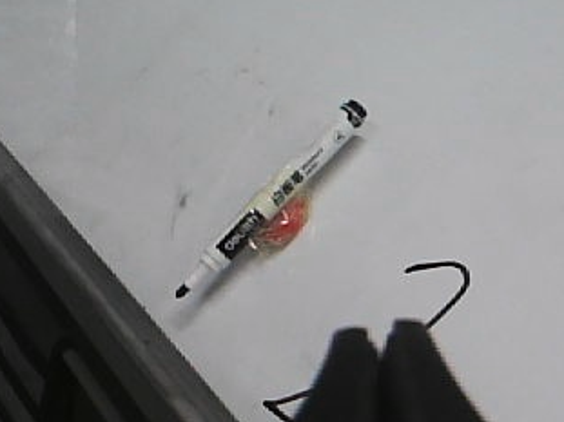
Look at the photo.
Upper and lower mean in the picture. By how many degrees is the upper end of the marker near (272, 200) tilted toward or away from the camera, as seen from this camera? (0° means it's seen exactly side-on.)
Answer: Away by 7 degrees.
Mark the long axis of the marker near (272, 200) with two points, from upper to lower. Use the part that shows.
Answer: (363, 107) and (177, 297)
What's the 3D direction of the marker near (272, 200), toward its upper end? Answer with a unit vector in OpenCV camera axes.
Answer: [0.69, -0.71, 0.11]
